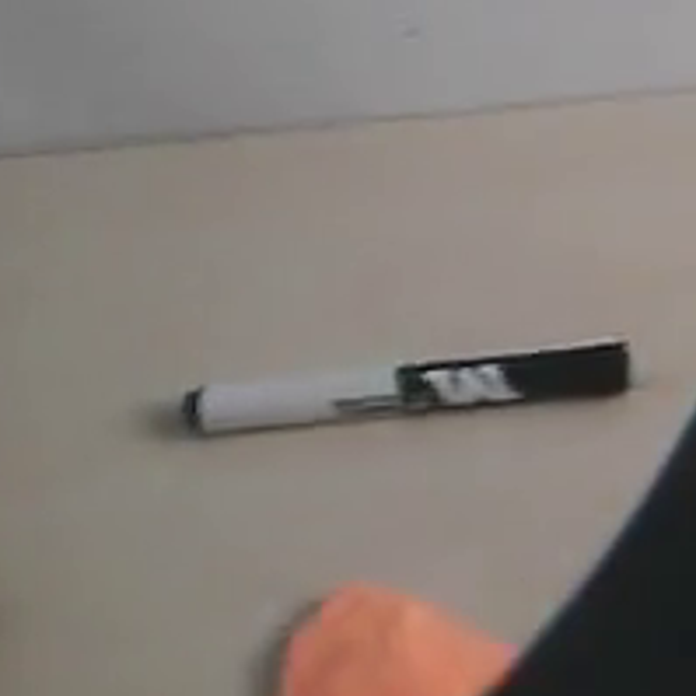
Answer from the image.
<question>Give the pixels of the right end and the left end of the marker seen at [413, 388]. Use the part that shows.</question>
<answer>[629, 367] and [183, 412]</answer>
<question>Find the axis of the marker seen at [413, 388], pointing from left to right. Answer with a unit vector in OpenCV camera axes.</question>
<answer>x=0.96, y=-0.07, z=-0.28</answer>
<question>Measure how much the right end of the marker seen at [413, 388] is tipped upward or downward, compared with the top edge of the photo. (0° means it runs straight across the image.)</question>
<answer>6 deg upward</answer>
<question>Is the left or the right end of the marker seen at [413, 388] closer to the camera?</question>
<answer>the right end</answer>
